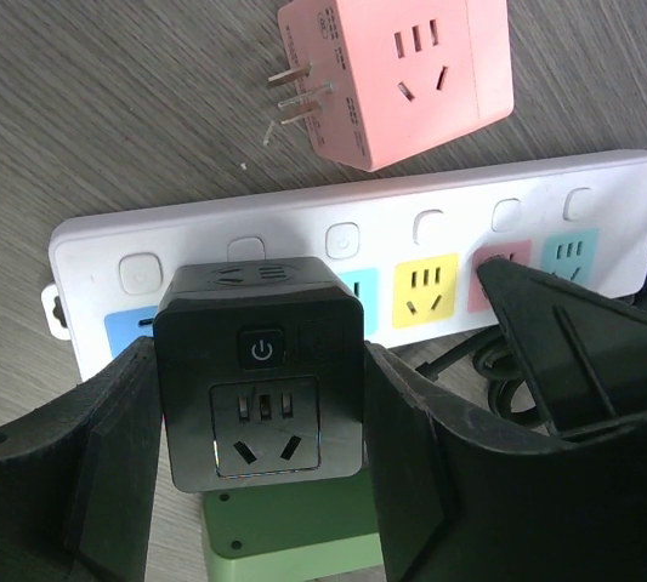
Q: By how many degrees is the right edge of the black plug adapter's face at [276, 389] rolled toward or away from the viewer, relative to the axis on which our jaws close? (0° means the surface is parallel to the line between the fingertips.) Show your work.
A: Normal (right, down, forward): (0.21, 0.19, -0.96)
Line between the fingertips: (0.99, 0.00, 0.11)
Result: Away from the viewer by 5 degrees
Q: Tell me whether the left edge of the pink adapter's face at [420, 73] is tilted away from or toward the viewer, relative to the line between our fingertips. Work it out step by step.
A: Normal (right, down, forward): (0.38, 0.36, -0.86)
Line between the fingertips: (0.99, 0.00, 0.11)
Result: Toward the viewer
